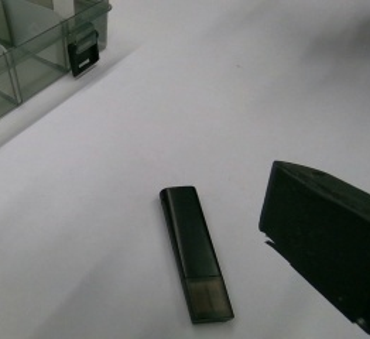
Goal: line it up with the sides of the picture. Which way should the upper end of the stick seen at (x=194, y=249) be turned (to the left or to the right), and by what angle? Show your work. Ends: upper (x=176, y=185); lower (x=214, y=322)
Result: Turn it 16° right.
